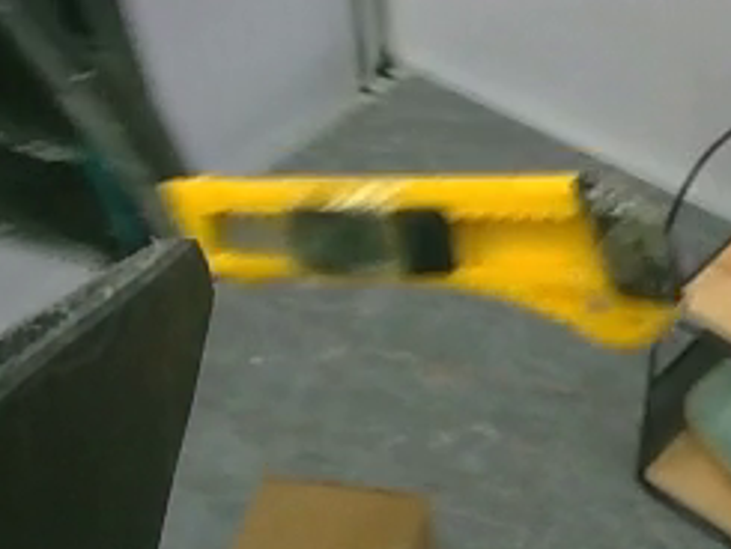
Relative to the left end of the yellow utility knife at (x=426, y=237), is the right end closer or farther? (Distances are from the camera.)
closer
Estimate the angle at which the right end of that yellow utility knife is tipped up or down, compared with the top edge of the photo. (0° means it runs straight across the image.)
4° down
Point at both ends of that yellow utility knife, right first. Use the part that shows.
(x=683, y=253) and (x=160, y=219)
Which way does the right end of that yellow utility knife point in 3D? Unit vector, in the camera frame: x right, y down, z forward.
x=0.83, y=0.08, z=-0.56
